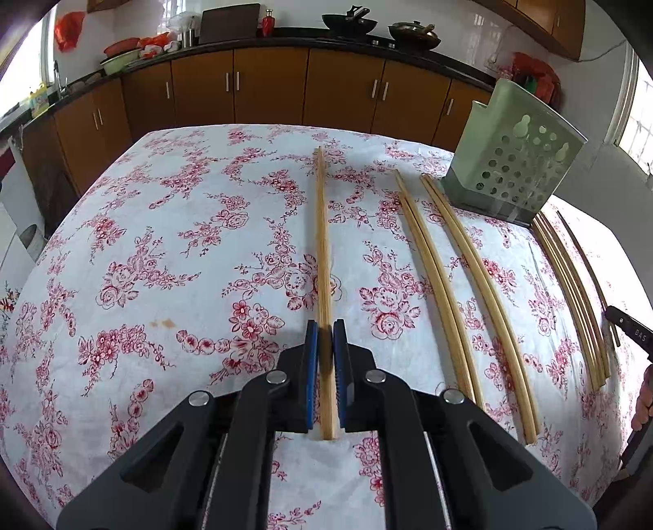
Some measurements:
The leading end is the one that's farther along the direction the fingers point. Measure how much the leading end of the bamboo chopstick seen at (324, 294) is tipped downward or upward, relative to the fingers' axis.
up by 34 deg
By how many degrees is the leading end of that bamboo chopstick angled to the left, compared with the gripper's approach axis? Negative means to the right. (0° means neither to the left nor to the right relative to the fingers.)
2
